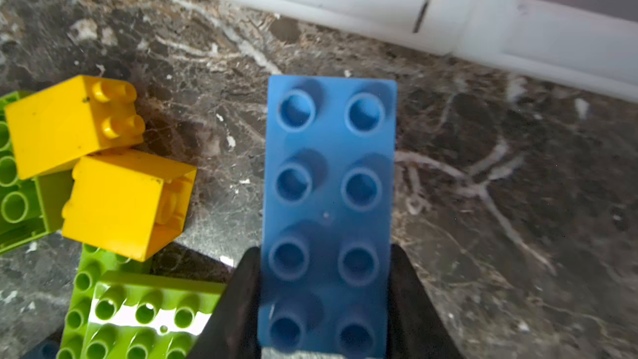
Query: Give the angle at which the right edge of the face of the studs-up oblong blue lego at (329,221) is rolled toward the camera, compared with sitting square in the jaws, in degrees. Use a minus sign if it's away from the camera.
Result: 5
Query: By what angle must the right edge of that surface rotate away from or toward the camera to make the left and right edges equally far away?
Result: Turn it 3 degrees away from the camera
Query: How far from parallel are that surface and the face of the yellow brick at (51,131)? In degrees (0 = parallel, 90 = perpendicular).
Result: 1 degree
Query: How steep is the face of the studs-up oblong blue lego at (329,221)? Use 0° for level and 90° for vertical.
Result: 1 degree
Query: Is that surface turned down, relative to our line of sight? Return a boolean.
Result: True
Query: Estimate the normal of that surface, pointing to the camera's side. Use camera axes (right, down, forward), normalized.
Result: [-0.08, 0.22, -0.97]
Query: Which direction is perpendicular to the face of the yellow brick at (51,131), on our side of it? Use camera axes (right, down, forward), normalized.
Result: [-0.09, 0.20, -0.98]
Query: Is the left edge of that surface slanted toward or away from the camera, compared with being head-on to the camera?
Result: Away
